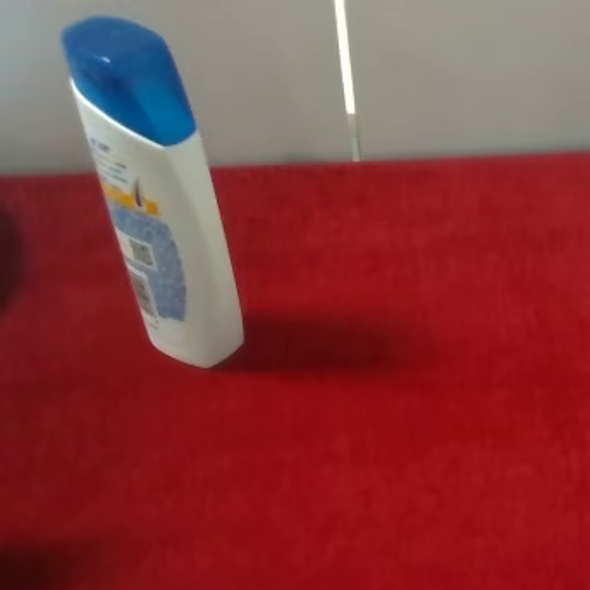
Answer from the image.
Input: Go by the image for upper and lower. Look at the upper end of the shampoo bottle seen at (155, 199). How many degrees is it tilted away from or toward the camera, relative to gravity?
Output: away by 1°
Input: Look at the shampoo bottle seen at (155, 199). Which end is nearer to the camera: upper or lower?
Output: upper
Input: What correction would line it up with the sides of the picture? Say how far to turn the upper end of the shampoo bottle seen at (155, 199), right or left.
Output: turn it right by 17°
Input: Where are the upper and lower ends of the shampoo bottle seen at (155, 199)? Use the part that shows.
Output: (100, 16) and (206, 366)
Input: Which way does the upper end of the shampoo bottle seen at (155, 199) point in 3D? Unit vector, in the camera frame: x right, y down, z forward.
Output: (-0.14, -0.77, -0.63)
